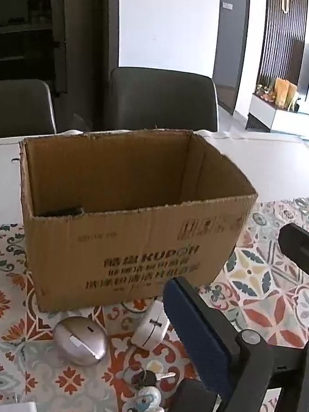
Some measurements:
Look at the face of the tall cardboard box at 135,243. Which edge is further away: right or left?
right
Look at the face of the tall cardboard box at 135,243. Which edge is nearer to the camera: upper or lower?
upper
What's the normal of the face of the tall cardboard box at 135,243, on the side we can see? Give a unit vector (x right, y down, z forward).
[0.35, 0.64, -0.68]
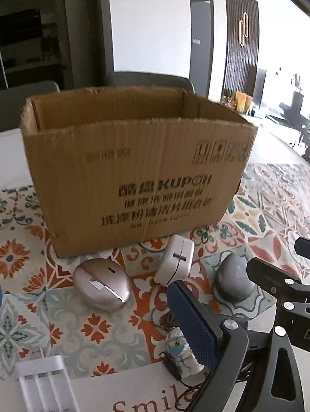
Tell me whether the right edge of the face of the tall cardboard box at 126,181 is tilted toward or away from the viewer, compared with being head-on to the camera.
away
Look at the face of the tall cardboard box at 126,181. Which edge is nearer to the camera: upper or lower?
upper
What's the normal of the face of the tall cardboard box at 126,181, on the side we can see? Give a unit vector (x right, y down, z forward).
[0.40, 0.68, -0.61]
